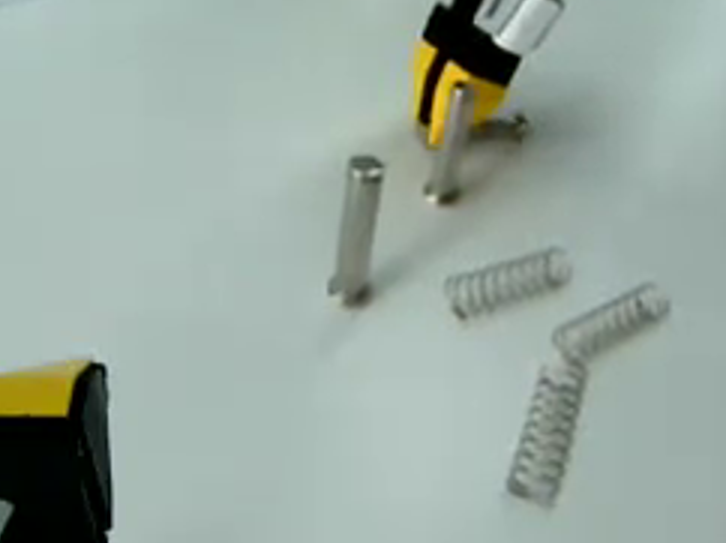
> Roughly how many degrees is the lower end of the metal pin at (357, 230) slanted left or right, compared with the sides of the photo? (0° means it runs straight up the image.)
8° left
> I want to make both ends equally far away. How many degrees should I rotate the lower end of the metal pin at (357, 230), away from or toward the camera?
turn it 41° toward the camera
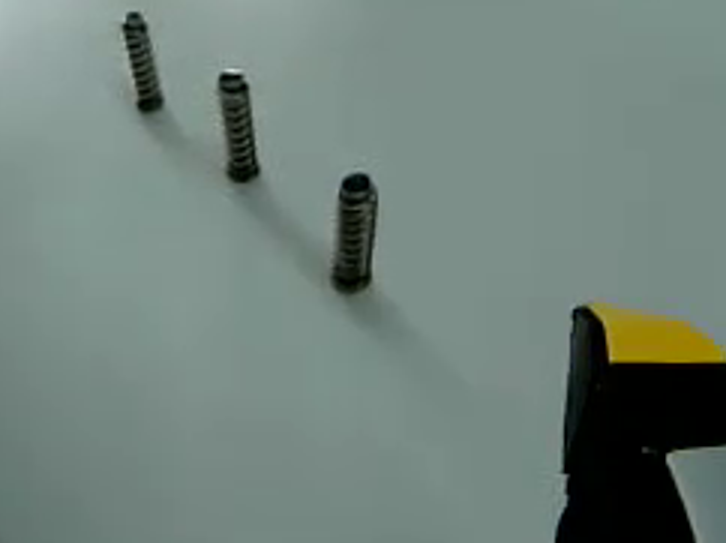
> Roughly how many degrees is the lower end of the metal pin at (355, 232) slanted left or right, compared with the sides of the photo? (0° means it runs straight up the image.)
4° left
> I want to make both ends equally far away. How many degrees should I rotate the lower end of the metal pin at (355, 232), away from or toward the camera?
turn it 50° toward the camera
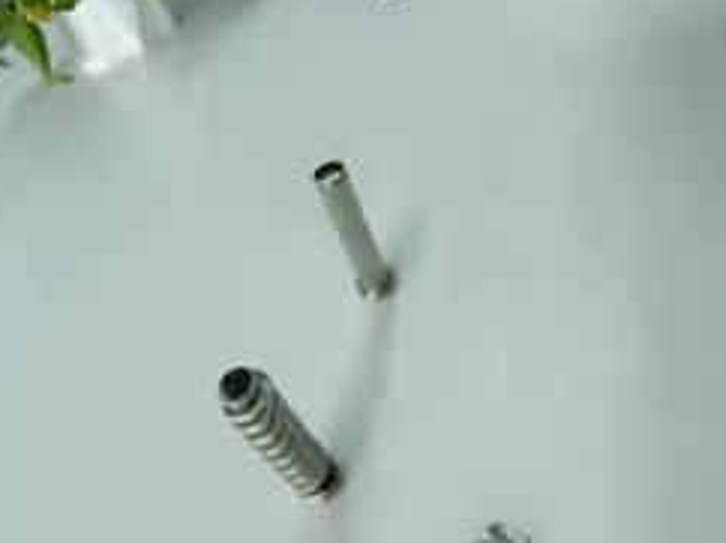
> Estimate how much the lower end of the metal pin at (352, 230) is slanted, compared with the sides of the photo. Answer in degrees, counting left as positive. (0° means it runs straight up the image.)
-24
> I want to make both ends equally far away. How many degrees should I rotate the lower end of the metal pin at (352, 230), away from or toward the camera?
turn it 41° toward the camera
